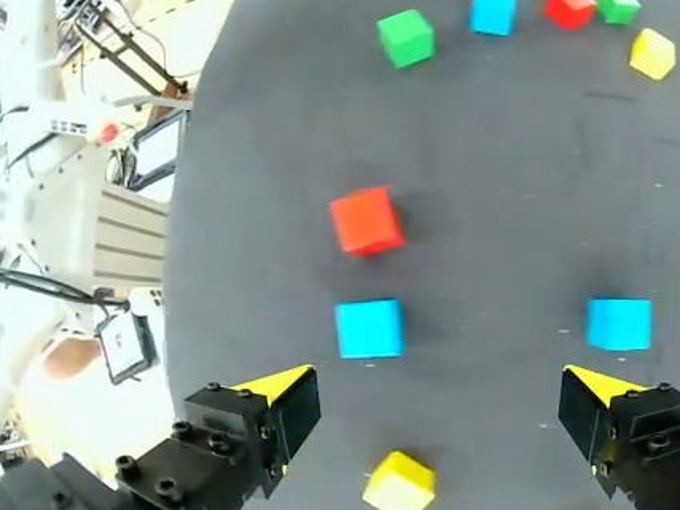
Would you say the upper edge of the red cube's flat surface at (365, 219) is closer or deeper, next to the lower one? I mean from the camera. Deeper
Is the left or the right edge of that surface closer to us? The right edge
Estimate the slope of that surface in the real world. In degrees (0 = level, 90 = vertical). 0 degrees
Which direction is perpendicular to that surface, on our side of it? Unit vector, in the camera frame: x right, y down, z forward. (-0.30, -0.12, -0.95)
